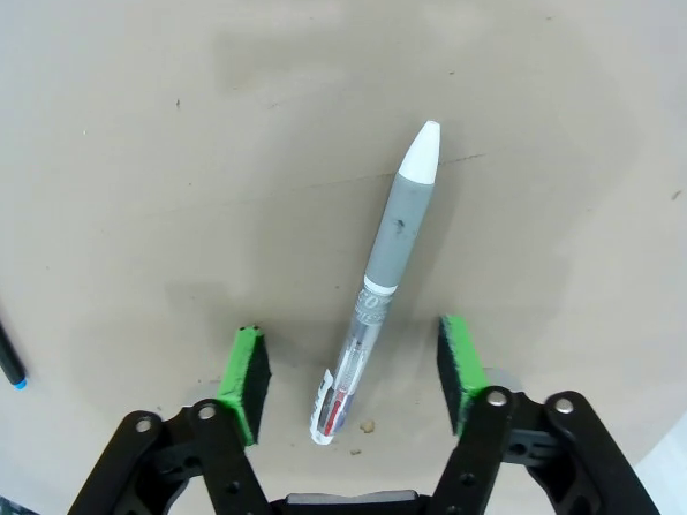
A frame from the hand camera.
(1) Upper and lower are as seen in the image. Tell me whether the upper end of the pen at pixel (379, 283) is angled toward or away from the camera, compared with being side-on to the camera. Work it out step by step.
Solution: Ends: upper (436, 122); lower (318, 443)
Axis, lower to upper (right, down, forward): [0.24, -0.82, -0.51]
Result: Toward.
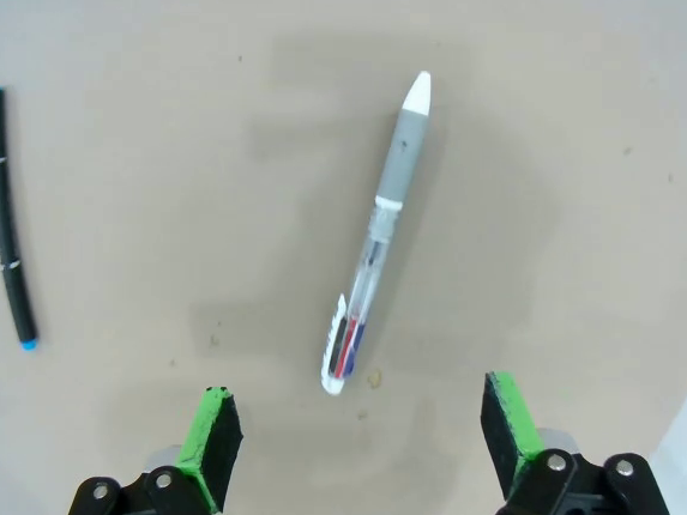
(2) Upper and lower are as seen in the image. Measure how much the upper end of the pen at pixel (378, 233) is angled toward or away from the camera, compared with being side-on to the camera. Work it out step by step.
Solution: Ends: upper (427, 72); lower (329, 393)
Axis, lower to upper (right, down, forward): [0.26, -0.92, -0.28]
Result: Toward by 14 degrees.
